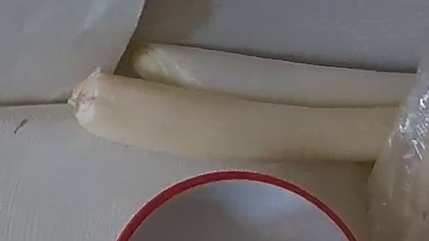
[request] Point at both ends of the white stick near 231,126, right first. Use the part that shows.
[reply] 393,146 and 68,110
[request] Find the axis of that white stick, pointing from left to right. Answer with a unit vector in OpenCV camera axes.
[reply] [0.95, 0.10, 0.31]
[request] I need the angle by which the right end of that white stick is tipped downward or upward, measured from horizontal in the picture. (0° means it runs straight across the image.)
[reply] down by 6°
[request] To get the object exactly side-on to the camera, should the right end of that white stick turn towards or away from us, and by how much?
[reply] turn it towards us by 22°
